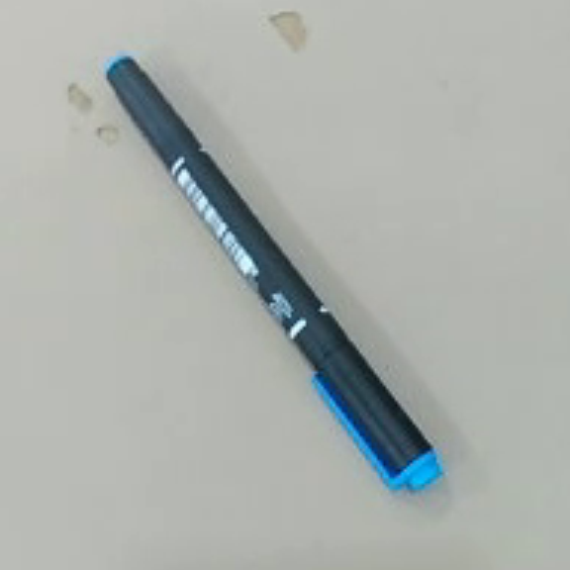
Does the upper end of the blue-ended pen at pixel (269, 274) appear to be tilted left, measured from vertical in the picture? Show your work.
Ends: upper (113, 60); lower (424, 488)
Result: Yes
